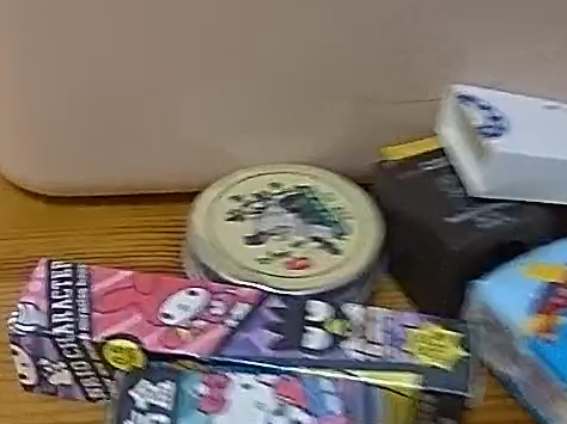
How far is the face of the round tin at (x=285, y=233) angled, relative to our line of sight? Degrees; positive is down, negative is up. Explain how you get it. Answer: Normal (right, down, forward): (0.05, -0.75, -0.66)
Result: -47
